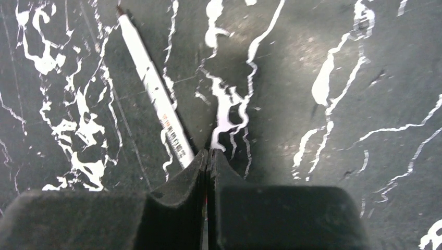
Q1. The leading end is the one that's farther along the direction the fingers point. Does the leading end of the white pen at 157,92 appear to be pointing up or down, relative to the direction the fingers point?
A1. Up

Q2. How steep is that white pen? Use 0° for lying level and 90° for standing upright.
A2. 0 degrees

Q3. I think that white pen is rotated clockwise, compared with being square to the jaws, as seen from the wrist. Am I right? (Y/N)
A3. N

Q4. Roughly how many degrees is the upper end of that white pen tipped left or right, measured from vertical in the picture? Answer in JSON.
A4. {"direction": "left", "degrees": 25}

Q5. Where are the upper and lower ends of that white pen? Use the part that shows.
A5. 117,6 and 190,165

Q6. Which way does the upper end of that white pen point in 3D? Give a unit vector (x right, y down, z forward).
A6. (-0.37, -0.91, -0.20)

